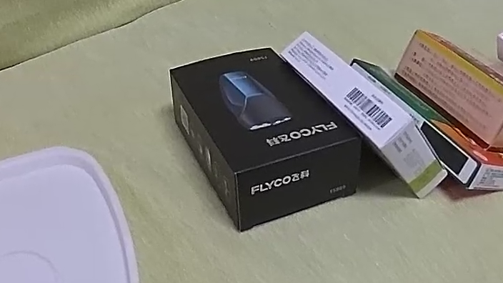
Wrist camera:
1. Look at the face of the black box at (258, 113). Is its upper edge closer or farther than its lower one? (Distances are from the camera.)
Farther.
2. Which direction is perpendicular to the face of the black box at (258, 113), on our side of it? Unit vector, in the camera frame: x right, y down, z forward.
x=-0.05, y=-0.79, z=-0.61
